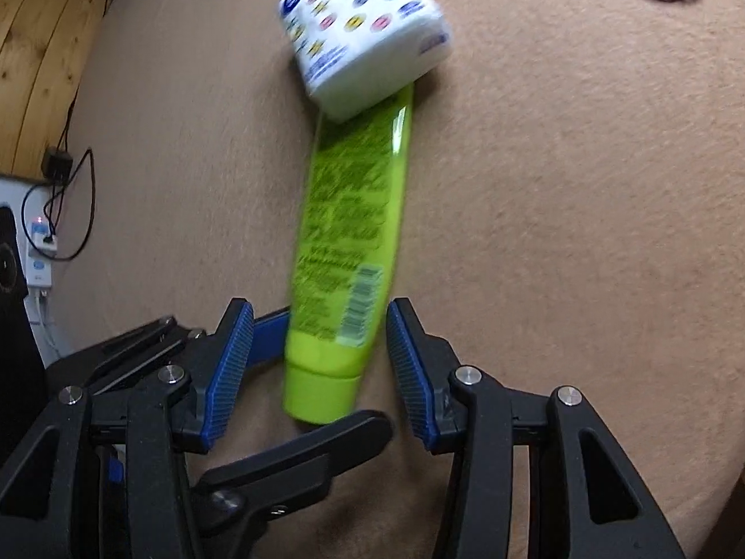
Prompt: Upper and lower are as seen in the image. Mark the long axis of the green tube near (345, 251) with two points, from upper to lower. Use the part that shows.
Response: (375, 77) and (309, 422)

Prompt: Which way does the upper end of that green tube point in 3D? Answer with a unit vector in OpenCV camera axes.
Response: x=0.18, y=-0.98, z=-0.03

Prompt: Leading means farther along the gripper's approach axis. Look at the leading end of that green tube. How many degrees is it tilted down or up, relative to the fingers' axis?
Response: up by 68°

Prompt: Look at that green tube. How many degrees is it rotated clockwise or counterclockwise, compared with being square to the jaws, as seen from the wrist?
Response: clockwise by 12°

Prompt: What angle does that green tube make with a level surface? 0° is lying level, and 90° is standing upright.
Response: 5°

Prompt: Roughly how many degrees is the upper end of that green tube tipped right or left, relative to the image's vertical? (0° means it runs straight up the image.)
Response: right by 11°

